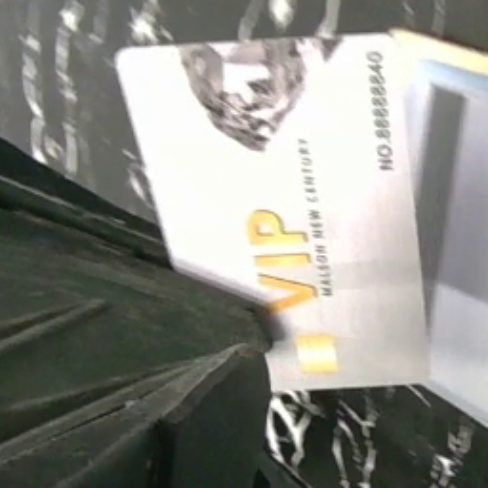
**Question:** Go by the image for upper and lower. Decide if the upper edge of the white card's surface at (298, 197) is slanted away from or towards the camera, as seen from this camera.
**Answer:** towards

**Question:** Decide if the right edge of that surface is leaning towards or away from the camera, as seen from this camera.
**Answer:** towards

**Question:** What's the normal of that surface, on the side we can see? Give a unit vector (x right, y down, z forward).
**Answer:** [-0.19, 0.49, -0.85]

